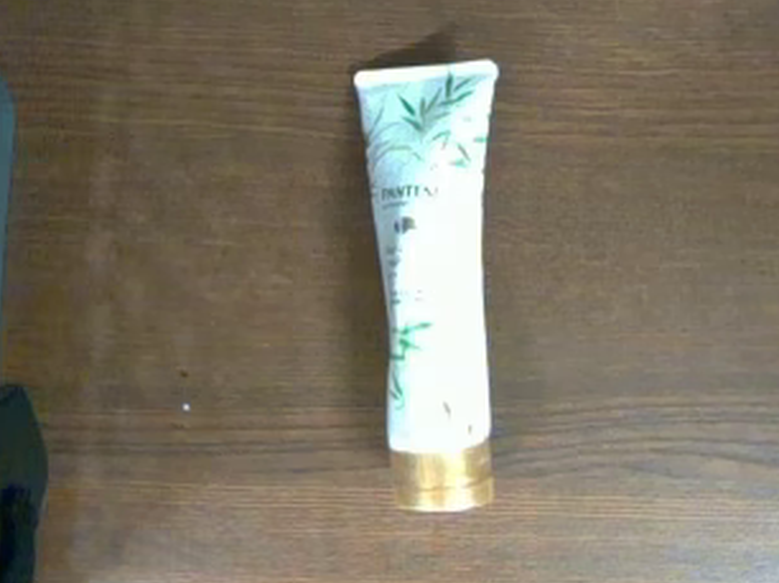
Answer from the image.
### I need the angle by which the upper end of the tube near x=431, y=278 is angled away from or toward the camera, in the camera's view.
away by 2 degrees

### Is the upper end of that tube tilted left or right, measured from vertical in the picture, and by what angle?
left by 2 degrees

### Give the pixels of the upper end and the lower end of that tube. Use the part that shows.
x=422, y=64 and x=440, y=511

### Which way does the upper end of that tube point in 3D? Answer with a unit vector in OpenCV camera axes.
(-0.04, -1.00, 0.02)

